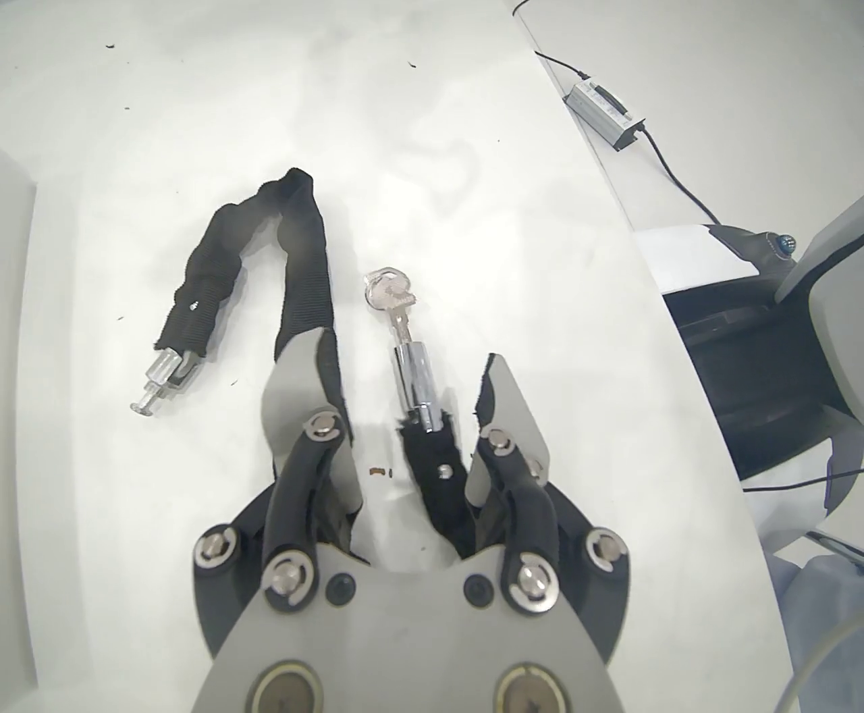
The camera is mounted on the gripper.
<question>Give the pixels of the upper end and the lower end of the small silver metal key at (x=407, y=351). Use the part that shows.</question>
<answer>(x=386, y=267) and (x=429, y=433)</answer>
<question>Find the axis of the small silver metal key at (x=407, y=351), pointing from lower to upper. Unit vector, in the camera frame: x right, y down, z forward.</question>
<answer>x=-0.26, y=-0.90, z=0.36</answer>
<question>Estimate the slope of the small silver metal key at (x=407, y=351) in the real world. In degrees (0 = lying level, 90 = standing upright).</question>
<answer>6 degrees</answer>
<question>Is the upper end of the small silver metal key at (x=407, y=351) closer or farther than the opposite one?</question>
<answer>farther</answer>
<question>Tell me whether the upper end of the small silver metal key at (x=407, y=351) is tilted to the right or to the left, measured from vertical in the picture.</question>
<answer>to the left</answer>
